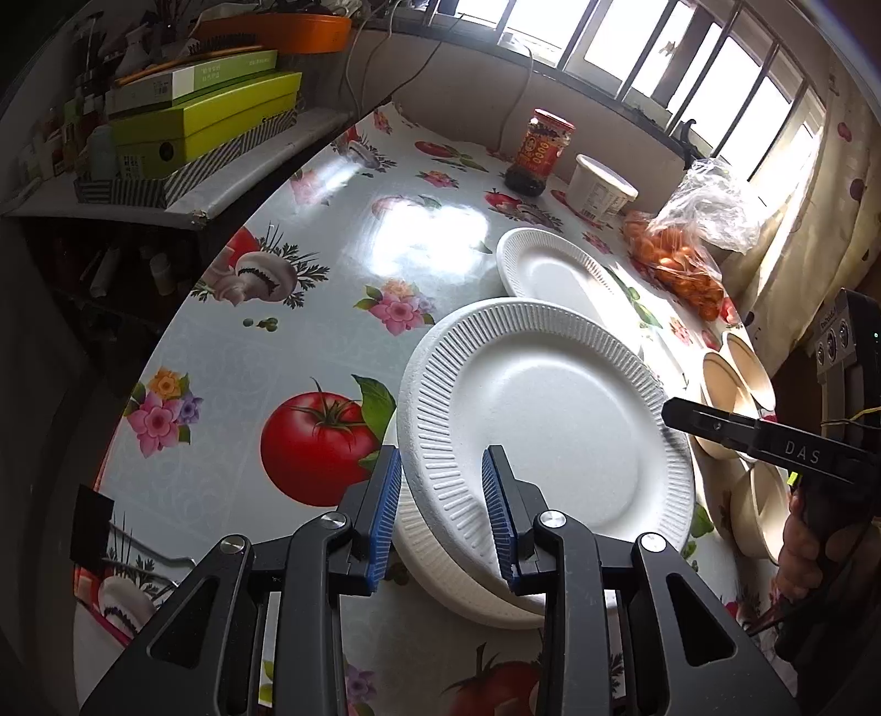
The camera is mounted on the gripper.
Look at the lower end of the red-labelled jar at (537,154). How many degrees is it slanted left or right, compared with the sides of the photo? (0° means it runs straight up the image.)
26° left
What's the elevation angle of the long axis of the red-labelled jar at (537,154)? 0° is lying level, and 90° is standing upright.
90°
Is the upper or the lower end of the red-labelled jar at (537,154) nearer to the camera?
The upper end
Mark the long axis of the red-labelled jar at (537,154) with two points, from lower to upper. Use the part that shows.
(518,193) and (556,115)
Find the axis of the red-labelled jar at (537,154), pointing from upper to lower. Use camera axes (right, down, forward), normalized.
[-0.29, 0.58, 0.77]
